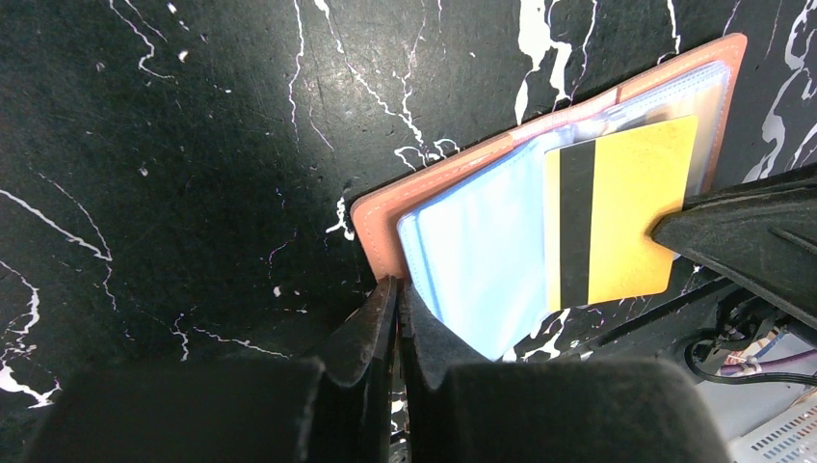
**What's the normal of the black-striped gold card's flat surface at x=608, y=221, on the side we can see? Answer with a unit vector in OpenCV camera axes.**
[0.12, 0.55, -0.82]

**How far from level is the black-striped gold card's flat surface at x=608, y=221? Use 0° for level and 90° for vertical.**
17 degrees

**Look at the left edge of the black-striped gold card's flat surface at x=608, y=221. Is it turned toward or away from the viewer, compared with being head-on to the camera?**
toward

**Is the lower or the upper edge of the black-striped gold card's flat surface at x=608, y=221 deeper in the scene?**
lower

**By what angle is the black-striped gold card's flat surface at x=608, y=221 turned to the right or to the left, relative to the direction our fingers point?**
right by 6 degrees

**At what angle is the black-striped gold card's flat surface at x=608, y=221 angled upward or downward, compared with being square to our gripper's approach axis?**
up by 16 degrees

